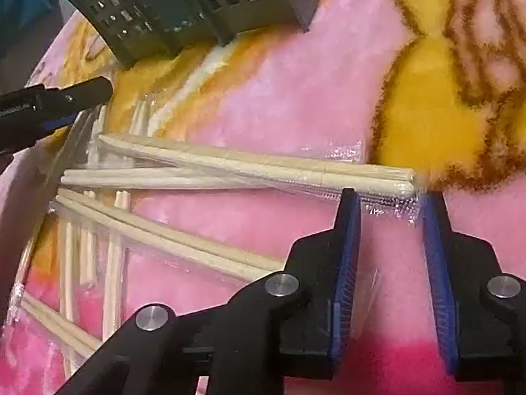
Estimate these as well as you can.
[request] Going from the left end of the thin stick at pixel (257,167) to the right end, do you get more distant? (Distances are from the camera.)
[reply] no
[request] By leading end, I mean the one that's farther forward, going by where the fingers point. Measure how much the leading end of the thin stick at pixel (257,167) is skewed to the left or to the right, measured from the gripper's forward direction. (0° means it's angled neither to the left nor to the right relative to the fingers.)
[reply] left by 67 degrees
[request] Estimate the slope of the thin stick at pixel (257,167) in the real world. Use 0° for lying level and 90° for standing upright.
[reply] 2 degrees
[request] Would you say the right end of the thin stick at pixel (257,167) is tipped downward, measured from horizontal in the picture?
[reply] yes
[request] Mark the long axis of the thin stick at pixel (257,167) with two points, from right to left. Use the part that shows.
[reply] (418,186) and (100,139)
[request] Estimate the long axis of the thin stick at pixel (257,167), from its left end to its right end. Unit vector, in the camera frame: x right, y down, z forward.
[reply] (0.76, 0.14, -0.63)
